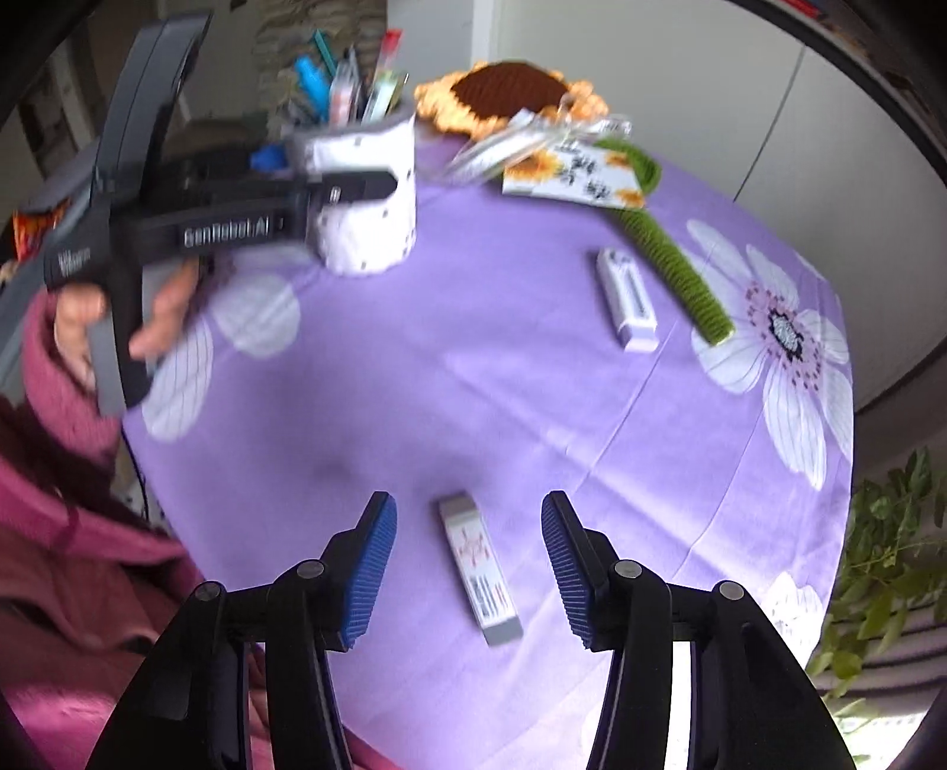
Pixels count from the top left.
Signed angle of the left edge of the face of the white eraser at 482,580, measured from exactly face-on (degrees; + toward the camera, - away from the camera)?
4
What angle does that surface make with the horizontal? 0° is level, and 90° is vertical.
1 deg
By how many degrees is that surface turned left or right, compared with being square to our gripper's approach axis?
right by 2 deg
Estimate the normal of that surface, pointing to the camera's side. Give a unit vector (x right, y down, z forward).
[0.04, -0.50, -0.87]
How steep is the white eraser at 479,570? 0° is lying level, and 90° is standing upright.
1 deg
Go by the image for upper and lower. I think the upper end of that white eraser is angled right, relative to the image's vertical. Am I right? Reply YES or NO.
NO
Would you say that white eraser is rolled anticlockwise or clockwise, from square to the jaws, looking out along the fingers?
anticlockwise
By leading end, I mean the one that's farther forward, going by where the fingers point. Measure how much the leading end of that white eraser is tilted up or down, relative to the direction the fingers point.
up by 49 deg
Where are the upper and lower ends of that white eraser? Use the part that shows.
453,497 and 506,642
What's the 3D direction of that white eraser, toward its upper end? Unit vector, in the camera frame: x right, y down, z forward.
[-0.33, -0.82, 0.46]
